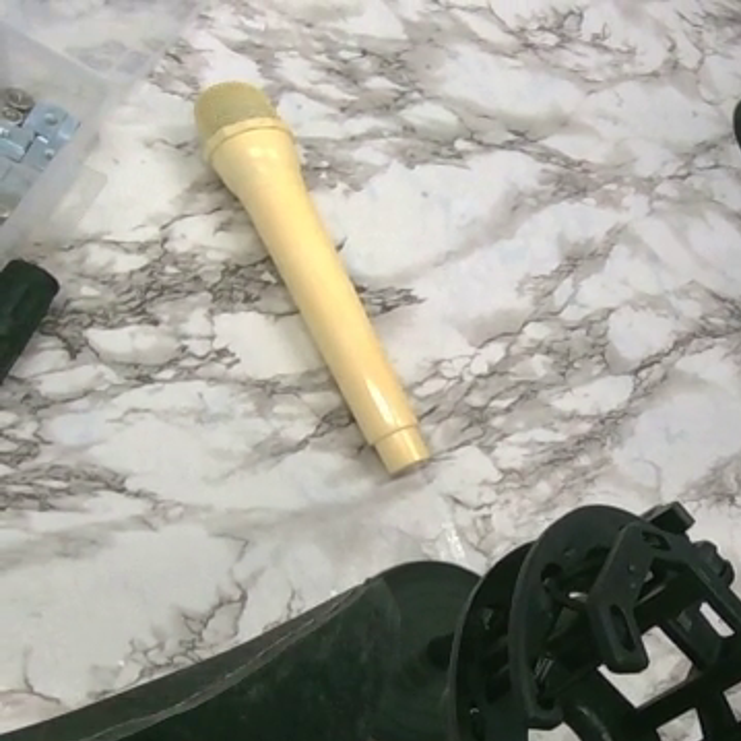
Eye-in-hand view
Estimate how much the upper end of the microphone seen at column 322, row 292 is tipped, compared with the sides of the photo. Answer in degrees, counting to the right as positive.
-27
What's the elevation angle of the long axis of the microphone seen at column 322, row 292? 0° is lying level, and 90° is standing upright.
4°
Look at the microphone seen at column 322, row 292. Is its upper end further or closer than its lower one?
further
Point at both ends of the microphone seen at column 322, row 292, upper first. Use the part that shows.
column 217, row 85 and column 411, row 467
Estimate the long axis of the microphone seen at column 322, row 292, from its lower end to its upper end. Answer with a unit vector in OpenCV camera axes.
[-0.41, -0.89, 0.20]
